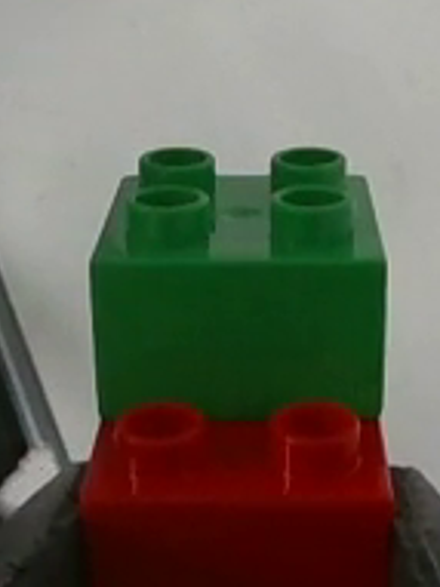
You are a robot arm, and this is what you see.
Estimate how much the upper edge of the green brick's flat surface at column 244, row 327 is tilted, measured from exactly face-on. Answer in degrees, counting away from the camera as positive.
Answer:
-23
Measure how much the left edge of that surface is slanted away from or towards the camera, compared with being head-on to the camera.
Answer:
Away by 1°
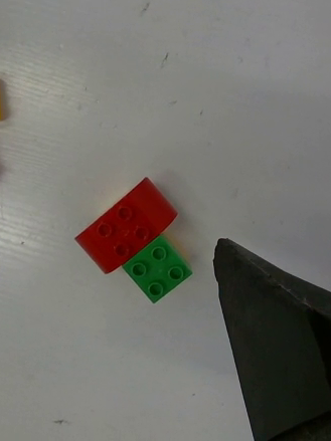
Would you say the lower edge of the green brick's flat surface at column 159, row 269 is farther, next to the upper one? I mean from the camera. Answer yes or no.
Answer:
Yes
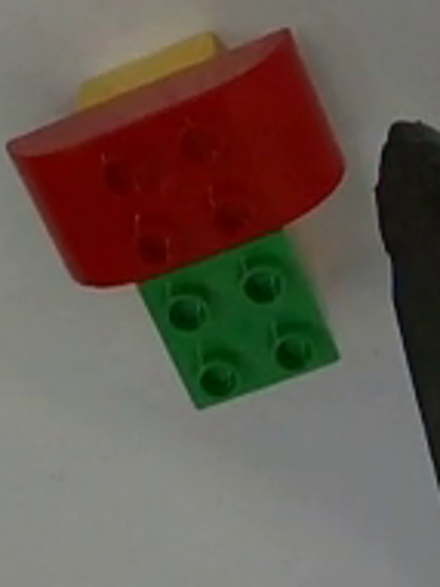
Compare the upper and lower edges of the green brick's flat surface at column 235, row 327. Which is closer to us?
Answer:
Upper
